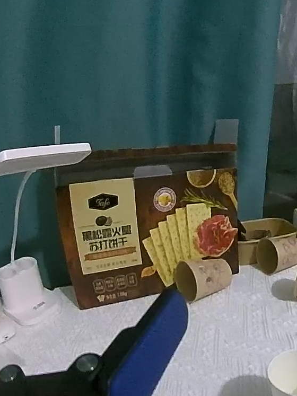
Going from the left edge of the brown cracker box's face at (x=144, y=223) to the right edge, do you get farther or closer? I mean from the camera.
Farther
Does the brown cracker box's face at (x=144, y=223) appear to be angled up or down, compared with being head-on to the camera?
Down
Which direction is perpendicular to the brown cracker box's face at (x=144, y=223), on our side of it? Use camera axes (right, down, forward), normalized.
(0.23, 0.21, -0.95)
